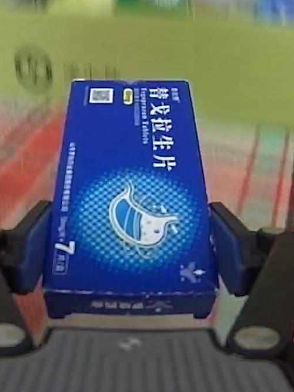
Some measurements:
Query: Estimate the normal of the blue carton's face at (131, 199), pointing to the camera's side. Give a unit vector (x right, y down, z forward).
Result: x=0.02, y=-0.61, z=-0.79
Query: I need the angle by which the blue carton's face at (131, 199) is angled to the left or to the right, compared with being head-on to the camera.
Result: 0 deg.
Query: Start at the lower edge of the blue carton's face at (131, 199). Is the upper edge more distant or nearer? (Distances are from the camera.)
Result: More distant.
